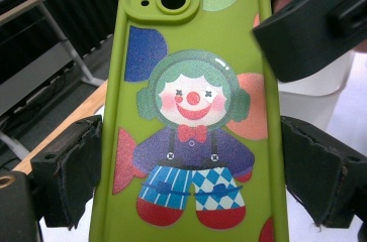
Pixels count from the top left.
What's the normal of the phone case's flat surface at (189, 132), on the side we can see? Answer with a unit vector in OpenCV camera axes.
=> [0.03, -0.25, -0.97]
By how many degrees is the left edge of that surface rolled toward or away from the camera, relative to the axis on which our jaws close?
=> 2 degrees away.
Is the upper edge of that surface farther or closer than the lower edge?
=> Farther.
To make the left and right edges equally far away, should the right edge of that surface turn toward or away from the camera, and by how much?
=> Turn it 3 degrees toward the camera.
